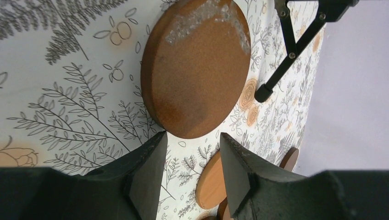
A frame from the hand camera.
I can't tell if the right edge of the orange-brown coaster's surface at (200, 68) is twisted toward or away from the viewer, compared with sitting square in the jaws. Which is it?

away from the viewer

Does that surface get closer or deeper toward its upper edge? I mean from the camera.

closer

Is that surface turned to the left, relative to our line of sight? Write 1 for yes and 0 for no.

0

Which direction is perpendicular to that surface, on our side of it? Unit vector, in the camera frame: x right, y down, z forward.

[0.69, 0.34, -0.64]

